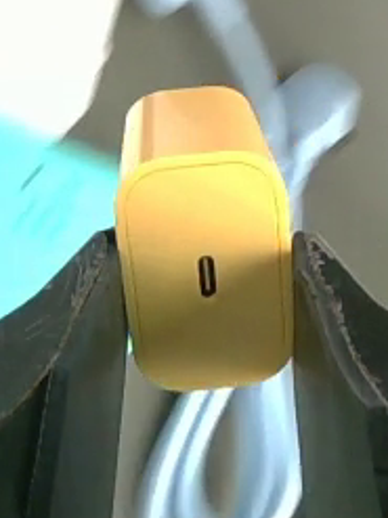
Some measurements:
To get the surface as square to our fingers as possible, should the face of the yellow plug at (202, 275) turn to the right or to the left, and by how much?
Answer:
Turn it left by 4 deg.
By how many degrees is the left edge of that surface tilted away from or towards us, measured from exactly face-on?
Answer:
Towards by 2 deg.
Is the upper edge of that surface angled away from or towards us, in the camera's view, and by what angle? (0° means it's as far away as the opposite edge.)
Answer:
Towards by 29 deg.
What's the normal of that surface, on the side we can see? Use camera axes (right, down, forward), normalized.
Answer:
(0.02, 0.47, -0.88)
